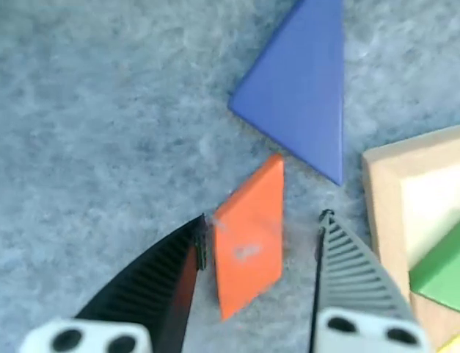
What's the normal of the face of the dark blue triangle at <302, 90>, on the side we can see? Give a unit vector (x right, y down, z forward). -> x=0.02, y=0.46, z=-0.89
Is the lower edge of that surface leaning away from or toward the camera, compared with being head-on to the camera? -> away
